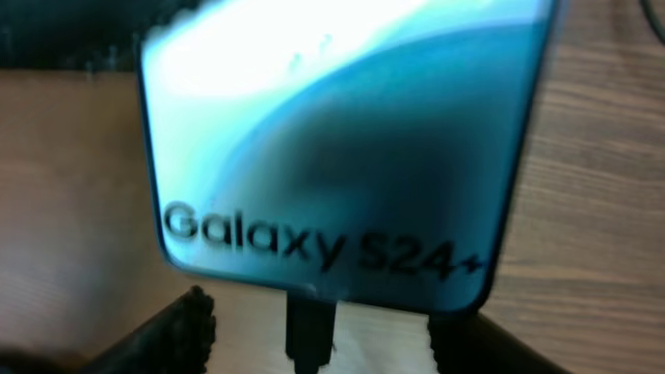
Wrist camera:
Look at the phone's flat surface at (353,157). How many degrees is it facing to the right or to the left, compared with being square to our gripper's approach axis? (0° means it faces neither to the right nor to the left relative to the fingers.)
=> 10 deg left
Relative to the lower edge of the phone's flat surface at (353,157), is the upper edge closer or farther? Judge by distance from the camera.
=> closer
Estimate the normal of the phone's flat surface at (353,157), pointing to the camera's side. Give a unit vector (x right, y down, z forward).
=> [-0.17, 0.32, -0.93]
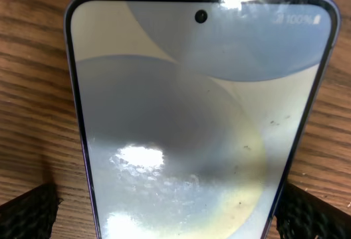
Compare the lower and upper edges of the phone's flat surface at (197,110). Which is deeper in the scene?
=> lower
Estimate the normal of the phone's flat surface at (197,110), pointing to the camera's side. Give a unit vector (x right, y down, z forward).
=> [0.04, 0.41, -0.91]
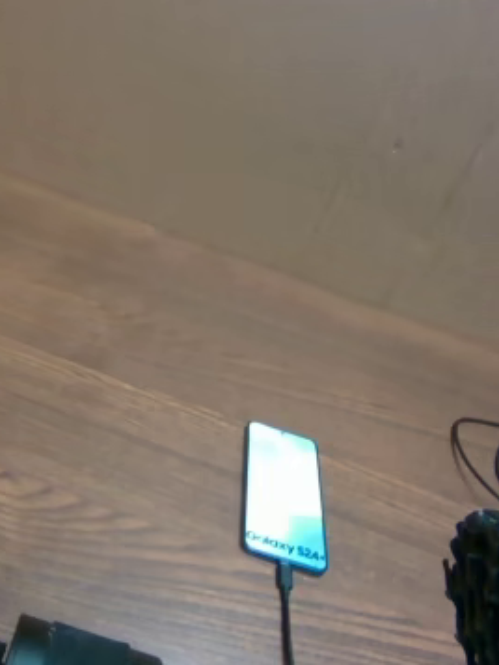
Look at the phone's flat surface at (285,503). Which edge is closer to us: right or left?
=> left
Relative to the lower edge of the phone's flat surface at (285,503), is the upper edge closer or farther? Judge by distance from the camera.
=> farther
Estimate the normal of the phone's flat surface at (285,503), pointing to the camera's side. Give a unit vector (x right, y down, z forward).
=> [0.36, -0.77, -0.53]
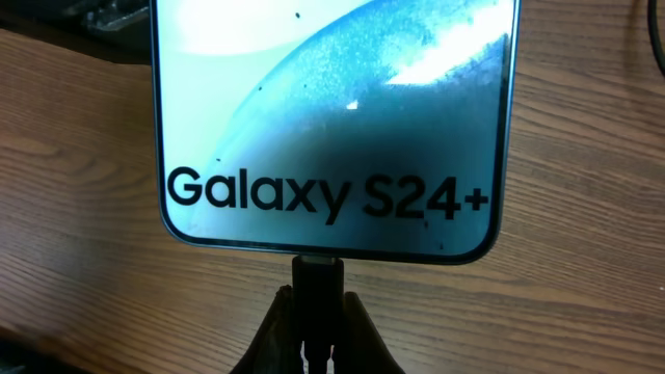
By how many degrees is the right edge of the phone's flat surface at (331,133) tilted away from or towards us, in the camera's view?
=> 7 deg towards
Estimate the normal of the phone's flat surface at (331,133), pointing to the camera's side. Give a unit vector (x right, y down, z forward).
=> [-0.13, 0.17, -0.98]
